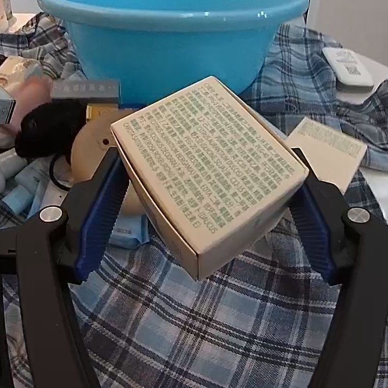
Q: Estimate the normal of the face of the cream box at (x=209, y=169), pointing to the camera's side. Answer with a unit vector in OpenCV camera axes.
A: (0.01, -0.39, -0.92)
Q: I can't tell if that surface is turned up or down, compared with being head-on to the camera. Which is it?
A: Up.
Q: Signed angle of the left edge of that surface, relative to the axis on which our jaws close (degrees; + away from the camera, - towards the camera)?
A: -2
